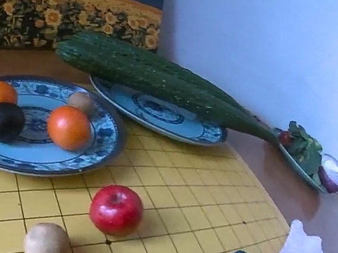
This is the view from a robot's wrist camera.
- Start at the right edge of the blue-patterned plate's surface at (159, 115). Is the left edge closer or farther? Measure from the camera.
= Closer
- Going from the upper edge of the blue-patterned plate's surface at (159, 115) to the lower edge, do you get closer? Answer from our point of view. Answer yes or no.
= Yes
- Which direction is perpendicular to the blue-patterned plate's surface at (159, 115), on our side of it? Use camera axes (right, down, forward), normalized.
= x=0.44, y=-0.80, z=-0.40
